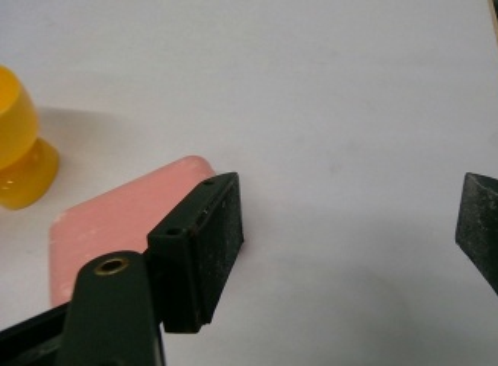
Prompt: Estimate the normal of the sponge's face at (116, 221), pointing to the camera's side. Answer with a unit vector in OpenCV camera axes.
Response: [-0.27, -0.57, -0.77]

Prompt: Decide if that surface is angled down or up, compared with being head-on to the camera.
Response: up

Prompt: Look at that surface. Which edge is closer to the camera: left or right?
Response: the right edge

